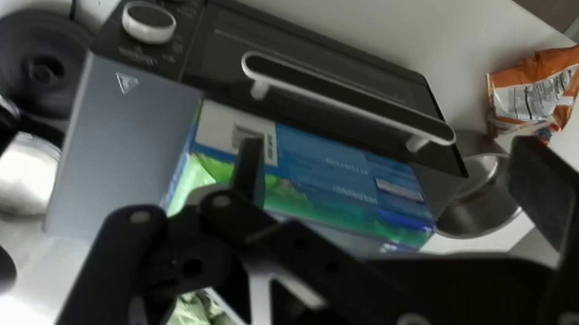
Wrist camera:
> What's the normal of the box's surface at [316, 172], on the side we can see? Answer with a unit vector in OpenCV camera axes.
x=0.38, y=-0.72, z=-0.58
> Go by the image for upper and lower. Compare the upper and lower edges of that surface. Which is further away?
upper
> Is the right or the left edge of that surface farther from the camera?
right
